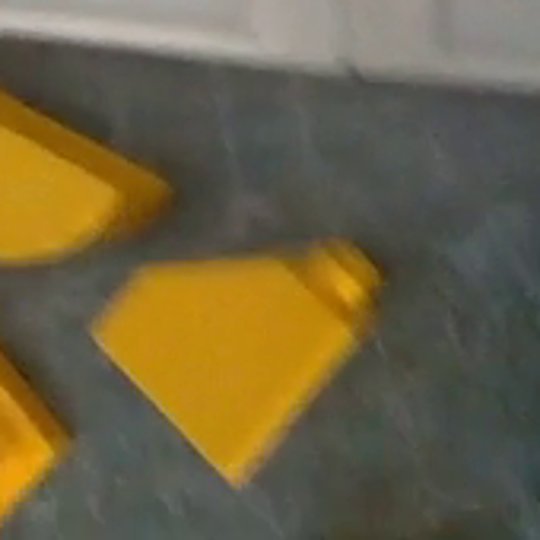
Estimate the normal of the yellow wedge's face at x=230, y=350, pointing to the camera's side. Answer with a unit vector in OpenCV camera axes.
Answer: (-0.23, 0.08, -0.97)
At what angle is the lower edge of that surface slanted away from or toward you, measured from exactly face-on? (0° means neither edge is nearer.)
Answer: 8 deg away.
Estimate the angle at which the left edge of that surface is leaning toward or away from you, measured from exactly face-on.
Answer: 15 deg away.
